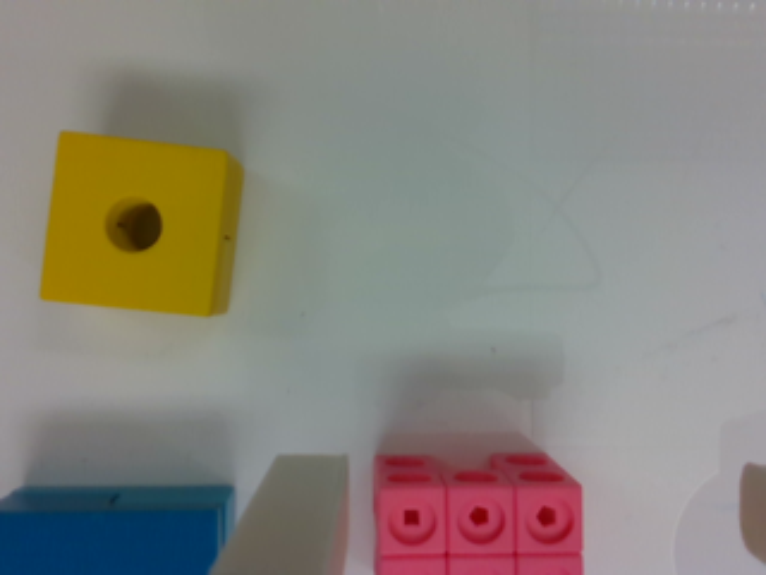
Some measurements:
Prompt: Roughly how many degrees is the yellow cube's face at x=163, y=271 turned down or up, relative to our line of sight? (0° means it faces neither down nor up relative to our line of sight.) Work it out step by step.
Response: Normal (right, down, forward): [0.04, -0.02, -1.00]
Result: 3° up

